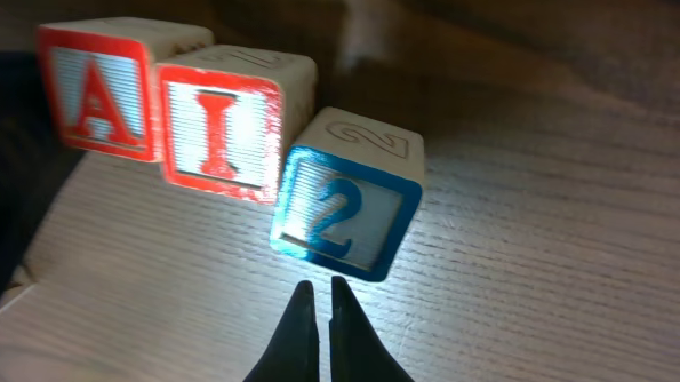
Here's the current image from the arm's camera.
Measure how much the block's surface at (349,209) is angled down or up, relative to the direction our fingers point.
0°.
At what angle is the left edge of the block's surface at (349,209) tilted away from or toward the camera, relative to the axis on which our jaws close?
Away by 13°.
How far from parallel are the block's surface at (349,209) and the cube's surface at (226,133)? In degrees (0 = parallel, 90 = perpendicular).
2°.
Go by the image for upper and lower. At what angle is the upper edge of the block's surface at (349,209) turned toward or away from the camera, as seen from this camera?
Toward by 30°.
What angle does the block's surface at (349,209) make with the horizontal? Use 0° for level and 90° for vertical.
2°.
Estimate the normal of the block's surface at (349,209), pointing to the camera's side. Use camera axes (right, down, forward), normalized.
(-0.16, 0.44, -0.88)
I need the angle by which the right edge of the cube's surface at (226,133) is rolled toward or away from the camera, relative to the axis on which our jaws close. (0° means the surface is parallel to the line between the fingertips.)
Toward by 14°.
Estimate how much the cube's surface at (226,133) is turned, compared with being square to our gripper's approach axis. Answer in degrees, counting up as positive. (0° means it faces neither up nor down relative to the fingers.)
-2
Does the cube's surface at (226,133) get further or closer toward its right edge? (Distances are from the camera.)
Closer.
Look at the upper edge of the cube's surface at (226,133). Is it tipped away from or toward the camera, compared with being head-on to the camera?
Toward.
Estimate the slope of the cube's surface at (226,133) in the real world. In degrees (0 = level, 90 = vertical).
0°.
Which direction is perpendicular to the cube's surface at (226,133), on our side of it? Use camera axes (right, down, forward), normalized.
(-0.18, 0.47, -0.86)
